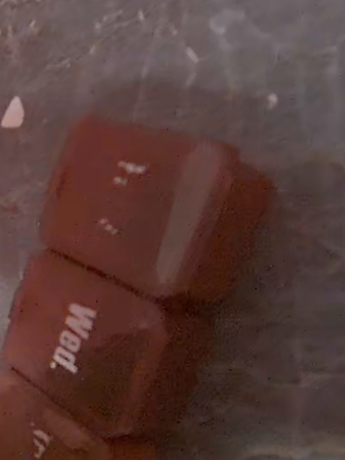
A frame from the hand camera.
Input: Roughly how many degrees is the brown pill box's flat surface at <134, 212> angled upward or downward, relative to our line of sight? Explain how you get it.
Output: Normal (right, down, forward): [-0.46, -0.13, -0.88]
Result: up by 10°
